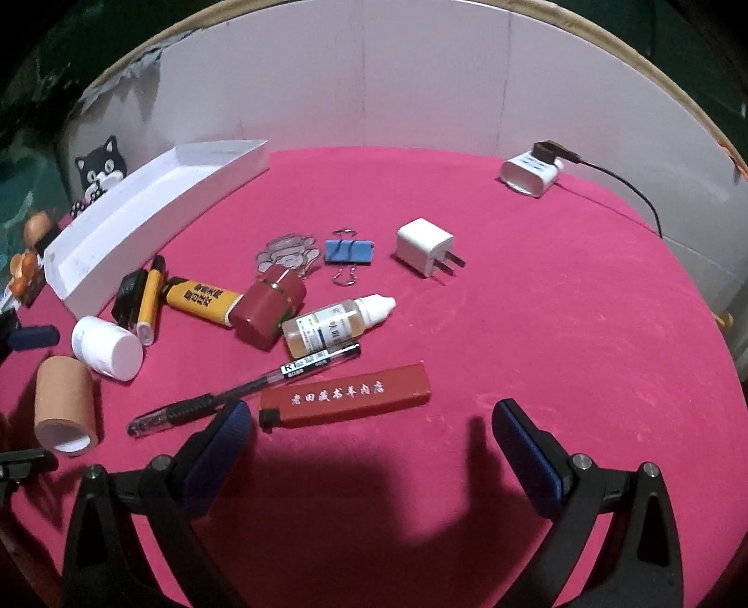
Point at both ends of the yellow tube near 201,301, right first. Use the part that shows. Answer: 237,311 and 165,290
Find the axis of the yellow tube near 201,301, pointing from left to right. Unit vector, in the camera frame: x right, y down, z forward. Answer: [0.95, 0.21, -0.23]
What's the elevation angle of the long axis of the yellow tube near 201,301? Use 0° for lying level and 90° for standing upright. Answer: 1°
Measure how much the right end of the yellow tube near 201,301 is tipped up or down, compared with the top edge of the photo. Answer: 17° down
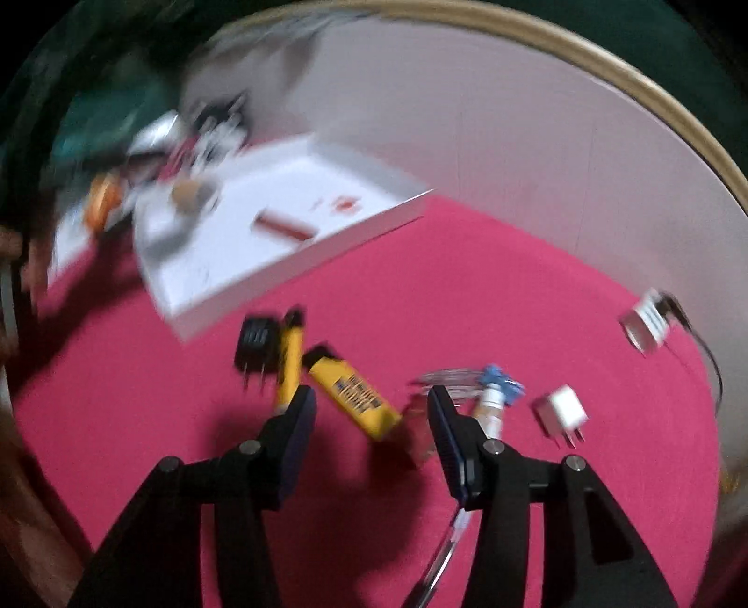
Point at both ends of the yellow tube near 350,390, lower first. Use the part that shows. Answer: 391,430 and 310,349
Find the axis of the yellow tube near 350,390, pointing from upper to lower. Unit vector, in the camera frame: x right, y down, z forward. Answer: [0.70, 0.58, -0.43]
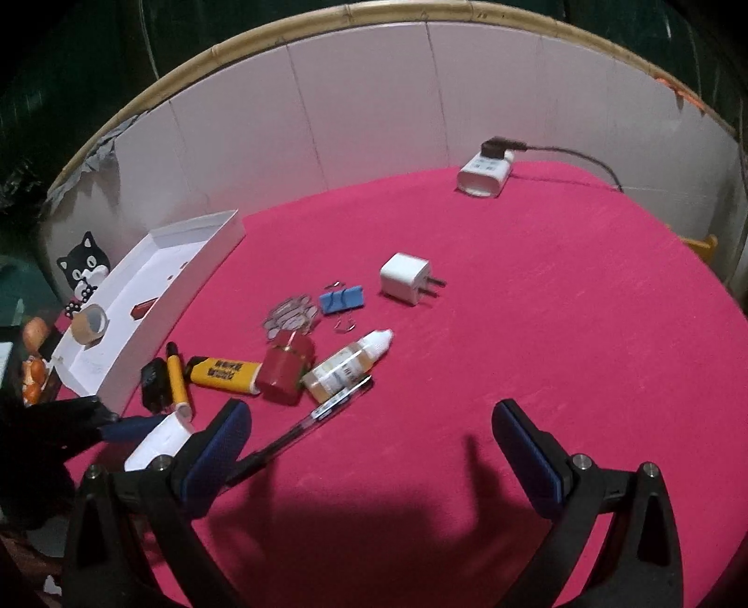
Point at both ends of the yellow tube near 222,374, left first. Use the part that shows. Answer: 185,368 and 260,380
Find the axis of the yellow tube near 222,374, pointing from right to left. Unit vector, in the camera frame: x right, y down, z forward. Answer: [-0.97, 0.02, 0.26]
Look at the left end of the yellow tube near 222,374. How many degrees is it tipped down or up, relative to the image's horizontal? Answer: 9° up
